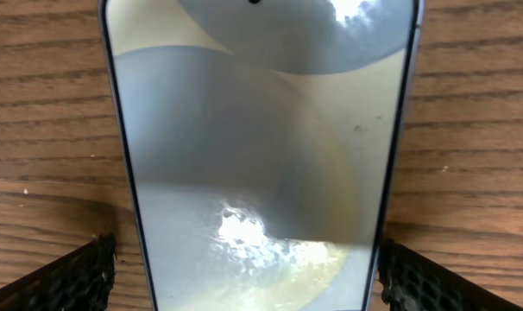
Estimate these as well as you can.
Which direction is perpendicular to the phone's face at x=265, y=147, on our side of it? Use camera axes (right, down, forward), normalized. x=0.00, y=0.34, z=-0.94
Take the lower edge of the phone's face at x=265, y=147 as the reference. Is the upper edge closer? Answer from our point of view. Yes
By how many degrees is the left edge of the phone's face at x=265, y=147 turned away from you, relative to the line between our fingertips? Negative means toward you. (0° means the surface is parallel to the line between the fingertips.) 2
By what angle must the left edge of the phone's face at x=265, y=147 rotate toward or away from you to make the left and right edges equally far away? Turn it 1° away from me
